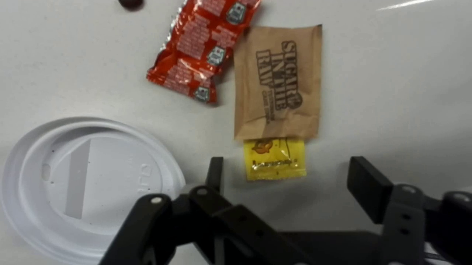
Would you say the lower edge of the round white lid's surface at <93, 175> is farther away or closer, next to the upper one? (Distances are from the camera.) farther away
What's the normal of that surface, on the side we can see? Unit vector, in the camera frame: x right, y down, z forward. [0.15, 0.32, -0.94]
